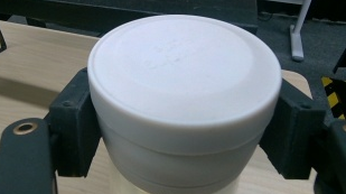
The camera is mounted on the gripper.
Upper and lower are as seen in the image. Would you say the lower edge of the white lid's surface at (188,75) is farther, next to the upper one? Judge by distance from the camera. no
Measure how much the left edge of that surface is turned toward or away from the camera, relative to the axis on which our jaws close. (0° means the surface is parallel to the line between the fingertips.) 0 degrees
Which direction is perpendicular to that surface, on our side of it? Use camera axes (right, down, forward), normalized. x=0.06, y=-0.67, z=-0.74
